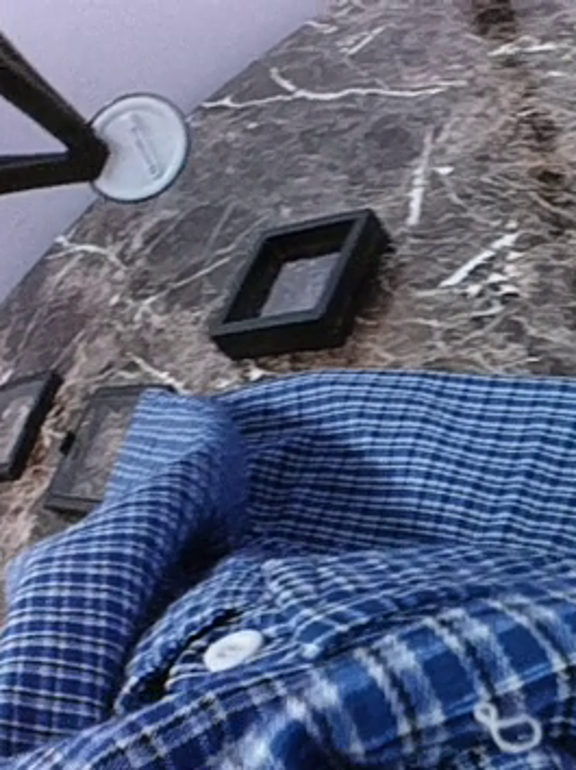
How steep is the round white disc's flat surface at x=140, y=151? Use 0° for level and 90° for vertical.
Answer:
85°
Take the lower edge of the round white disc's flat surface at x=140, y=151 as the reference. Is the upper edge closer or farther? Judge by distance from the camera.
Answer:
Closer
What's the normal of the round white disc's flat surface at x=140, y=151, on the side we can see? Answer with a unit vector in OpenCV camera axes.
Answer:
[0.25, 0.49, -0.84]
